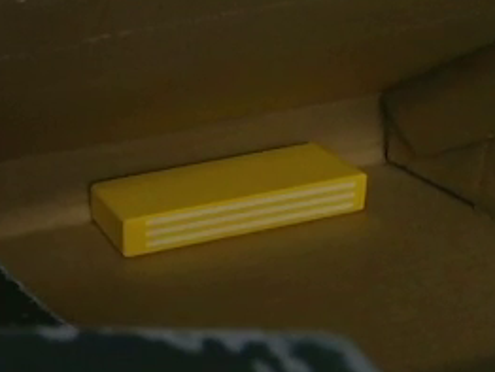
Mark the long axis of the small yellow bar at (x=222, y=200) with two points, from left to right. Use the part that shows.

(x=94, y=226) and (x=364, y=171)

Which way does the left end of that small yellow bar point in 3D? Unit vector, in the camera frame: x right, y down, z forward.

[-0.88, 0.21, -0.43]

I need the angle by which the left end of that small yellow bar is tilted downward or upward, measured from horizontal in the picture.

12° down.

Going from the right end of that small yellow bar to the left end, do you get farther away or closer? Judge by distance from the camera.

Closer.

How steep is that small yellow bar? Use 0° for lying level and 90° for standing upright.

2°.

